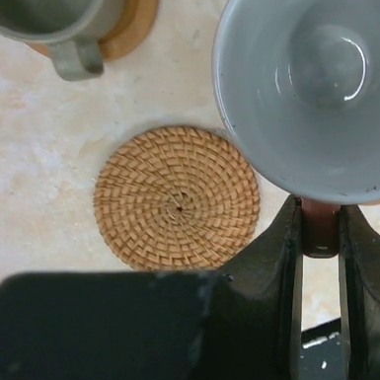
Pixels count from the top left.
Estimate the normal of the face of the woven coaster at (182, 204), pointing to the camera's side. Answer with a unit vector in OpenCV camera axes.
(-0.13, 0.25, -0.96)

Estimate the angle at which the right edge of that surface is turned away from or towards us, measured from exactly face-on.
Towards by 8 deg.

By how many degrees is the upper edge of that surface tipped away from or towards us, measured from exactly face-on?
Towards by 17 deg.

